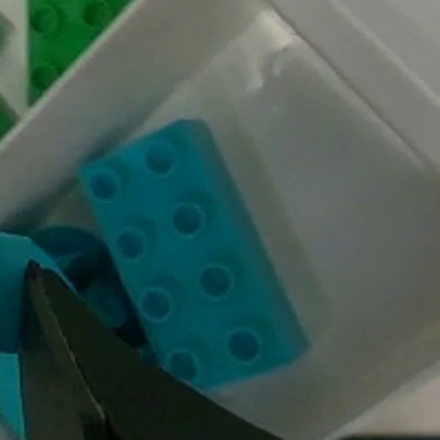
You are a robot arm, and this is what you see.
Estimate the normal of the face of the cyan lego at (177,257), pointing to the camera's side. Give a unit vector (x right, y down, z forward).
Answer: x=-0.26, y=0.04, z=-0.96
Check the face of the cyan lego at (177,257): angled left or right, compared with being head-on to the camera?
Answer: Left
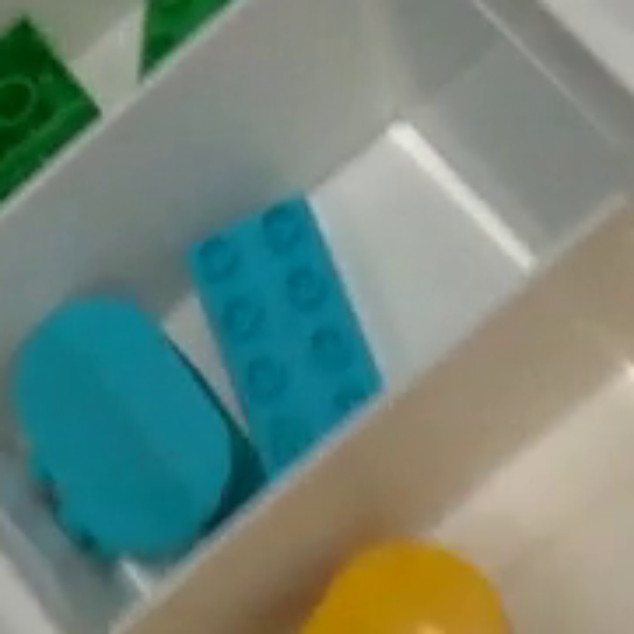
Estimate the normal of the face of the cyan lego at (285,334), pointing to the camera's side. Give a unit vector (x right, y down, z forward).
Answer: x=-0.26, y=-0.47, z=-0.84
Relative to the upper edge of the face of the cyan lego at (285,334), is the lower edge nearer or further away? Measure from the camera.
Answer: Nearer
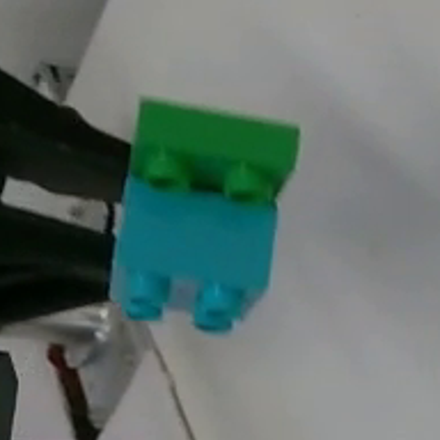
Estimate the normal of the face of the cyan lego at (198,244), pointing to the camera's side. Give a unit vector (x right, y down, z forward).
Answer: x=-0.06, y=-0.19, z=-0.98
